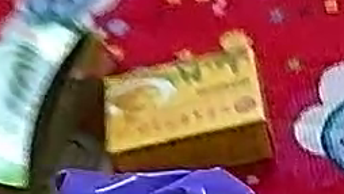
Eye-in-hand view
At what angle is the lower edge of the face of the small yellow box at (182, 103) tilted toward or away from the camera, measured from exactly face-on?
39 degrees toward
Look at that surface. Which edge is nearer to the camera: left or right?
right
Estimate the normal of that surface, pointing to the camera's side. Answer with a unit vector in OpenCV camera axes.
[-0.24, -0.62, -0.74]
